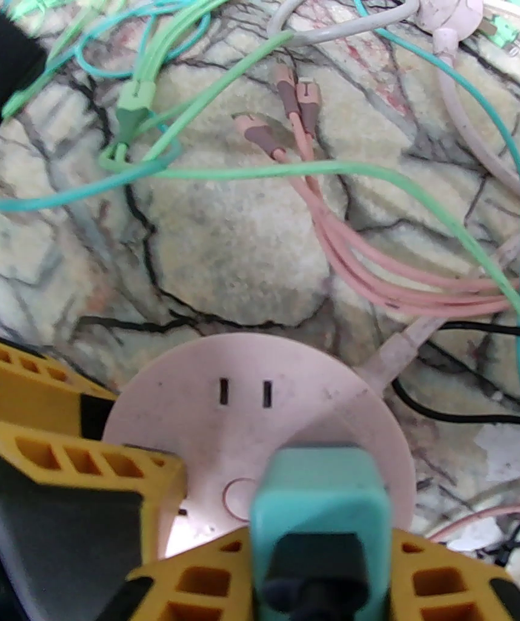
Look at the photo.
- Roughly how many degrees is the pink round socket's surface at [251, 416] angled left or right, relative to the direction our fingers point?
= 0°
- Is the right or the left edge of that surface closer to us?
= The right edge
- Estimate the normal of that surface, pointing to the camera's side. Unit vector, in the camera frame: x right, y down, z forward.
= [-0.16, -0.09, -0.98]
